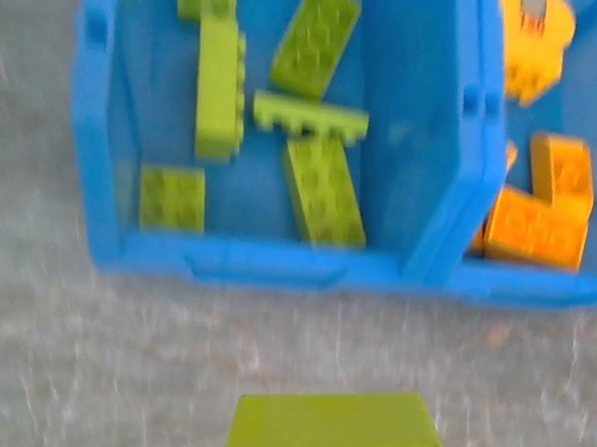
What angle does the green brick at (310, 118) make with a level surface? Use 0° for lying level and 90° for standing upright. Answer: 3 deg
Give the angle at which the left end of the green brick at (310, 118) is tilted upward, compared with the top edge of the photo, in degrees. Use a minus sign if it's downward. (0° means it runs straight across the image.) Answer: 11
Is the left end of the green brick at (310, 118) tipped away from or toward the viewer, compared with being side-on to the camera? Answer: toward the viewer
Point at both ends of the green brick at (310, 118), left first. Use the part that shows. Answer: (253, 107) and (367, 129)
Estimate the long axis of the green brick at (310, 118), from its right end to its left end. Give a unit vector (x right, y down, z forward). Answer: x=-0.98, y=-0.13, z=-0.16
